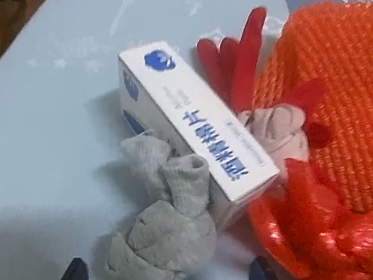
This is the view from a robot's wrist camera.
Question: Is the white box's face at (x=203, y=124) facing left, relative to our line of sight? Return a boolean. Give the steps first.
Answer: Normal (right, down, forward): (0.13, -0.55, -0.82)
Result: false

